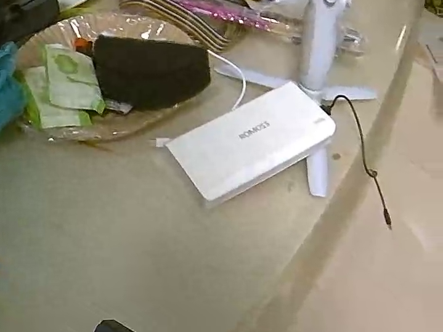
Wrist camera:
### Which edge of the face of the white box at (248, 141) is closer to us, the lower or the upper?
the lower edge

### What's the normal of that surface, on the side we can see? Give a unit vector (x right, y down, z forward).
x=0.01, y=-0.62, z=-0.79

